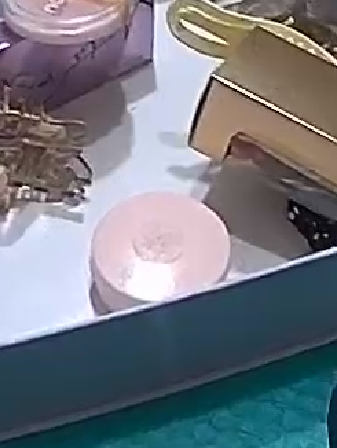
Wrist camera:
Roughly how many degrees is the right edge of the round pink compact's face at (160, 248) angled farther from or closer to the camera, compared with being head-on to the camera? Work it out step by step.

Normal (right, down, forward): x=0.05, y=-0.62, z=-0.78
Result: 3° farther.

